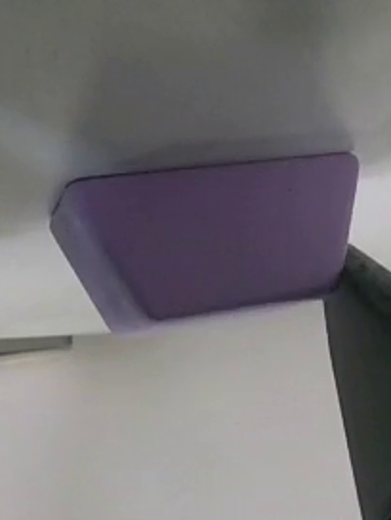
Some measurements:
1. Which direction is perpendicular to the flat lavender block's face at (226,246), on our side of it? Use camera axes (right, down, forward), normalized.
x=0.27, y=-0.03, z=-0.96
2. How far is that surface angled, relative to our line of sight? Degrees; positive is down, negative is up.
-3
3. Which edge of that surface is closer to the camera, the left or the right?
left
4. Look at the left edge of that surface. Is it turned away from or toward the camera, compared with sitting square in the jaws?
toward
